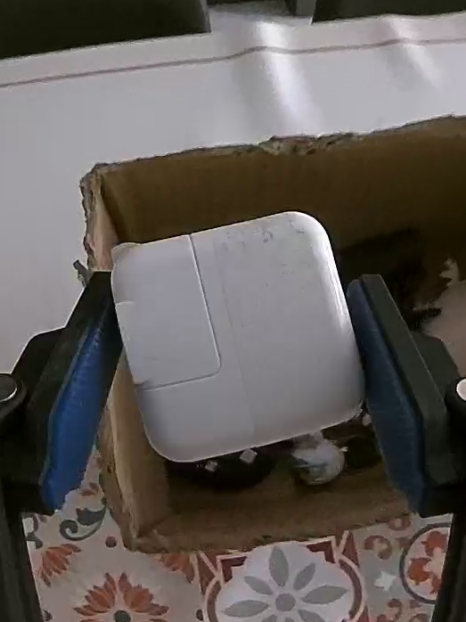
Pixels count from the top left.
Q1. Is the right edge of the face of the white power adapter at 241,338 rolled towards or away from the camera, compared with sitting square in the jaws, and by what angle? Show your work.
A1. Normal (right, down, forward): [0.01, -0.05, -1.00]
Line between the fingertips: [1.00, 0.00, 0.01]
Result: 0 degrees.

